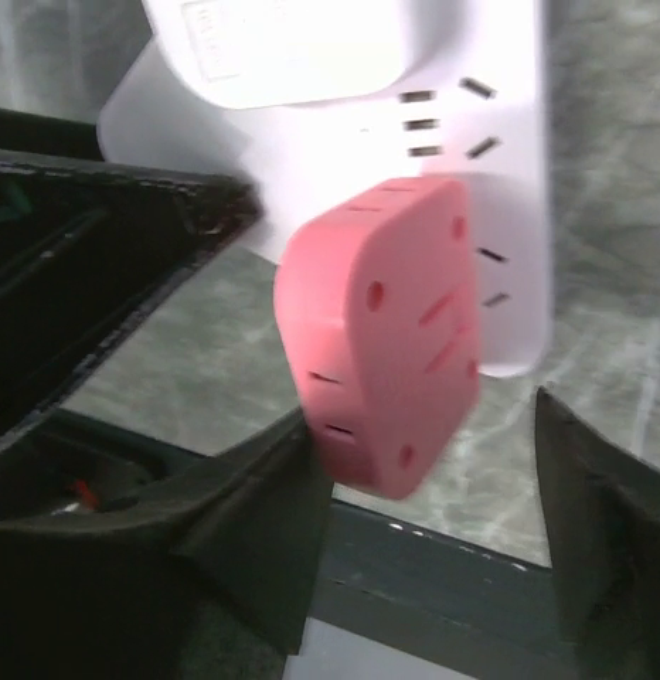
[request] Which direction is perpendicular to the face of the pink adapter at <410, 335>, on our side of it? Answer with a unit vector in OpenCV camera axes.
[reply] (0.77, 0.16, -0.62)
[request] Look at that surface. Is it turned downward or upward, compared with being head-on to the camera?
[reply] down
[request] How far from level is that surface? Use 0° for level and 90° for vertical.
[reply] 82°
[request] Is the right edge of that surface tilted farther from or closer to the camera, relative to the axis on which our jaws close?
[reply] farther
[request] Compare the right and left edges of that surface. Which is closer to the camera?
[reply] left
